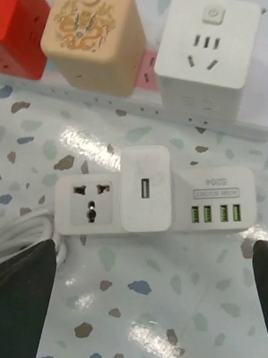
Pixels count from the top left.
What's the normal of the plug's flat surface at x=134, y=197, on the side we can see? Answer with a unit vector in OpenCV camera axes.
(-0.16, -0.20, -0.97)
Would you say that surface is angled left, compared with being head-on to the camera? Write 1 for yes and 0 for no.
1
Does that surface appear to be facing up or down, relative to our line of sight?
Up
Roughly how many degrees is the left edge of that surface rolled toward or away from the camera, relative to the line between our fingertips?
Away from the camera by 5 deg
